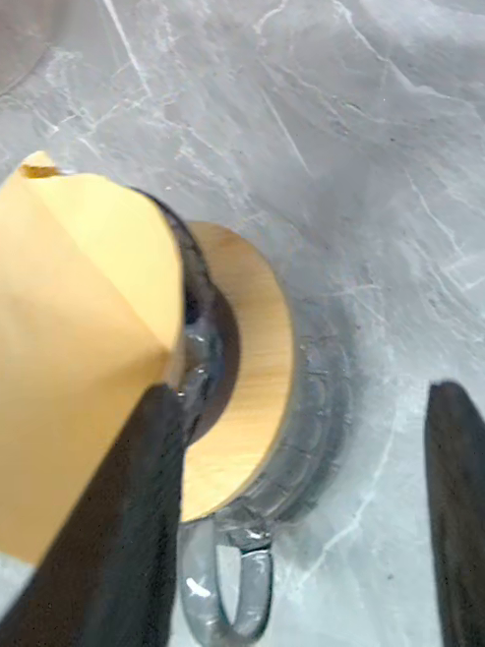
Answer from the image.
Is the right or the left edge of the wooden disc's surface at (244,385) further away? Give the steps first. Normal (right, down, forward): x=-0.36, y=-0.15, z=-0.92
Result: Left.
